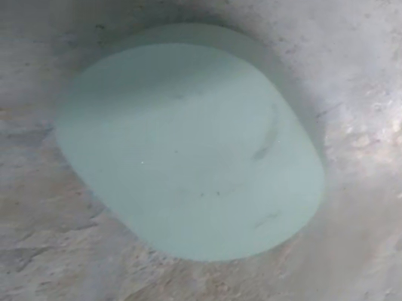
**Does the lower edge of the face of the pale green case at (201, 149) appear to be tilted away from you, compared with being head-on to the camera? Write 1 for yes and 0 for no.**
1

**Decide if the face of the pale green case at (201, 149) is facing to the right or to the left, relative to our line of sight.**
to the left

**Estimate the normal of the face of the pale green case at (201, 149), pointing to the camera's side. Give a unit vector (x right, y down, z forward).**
x=-0.27, y=0.37, z=-0.89

